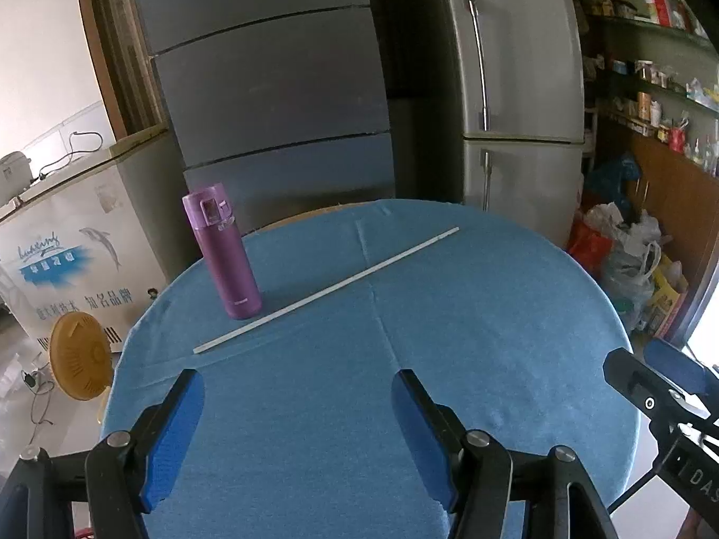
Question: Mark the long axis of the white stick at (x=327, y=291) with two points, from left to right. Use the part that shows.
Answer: (x=193, y=352) and (x=459, y=227)

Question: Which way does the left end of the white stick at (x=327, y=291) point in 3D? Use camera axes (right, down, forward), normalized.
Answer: [-0.82, 0.38, -0.43]

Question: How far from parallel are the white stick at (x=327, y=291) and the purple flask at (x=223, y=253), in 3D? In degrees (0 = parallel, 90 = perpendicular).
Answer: 88 degrees

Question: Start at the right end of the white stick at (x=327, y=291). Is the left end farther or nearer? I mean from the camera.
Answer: nearer

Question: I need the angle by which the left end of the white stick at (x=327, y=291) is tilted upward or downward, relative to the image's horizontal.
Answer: 25 degrees downward

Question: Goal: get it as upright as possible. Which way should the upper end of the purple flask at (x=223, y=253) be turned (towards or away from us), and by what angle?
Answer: turn it 2 degrees away from us

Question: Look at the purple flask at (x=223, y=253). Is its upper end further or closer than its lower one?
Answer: closer

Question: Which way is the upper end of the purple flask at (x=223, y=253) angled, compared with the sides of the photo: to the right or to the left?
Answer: to the left

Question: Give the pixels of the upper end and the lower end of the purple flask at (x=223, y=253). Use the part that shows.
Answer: (x=198, y=190) and (x=249, y=317)

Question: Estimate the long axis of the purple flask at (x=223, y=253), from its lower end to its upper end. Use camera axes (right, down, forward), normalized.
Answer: [-0.08, -0.79, -0.61]

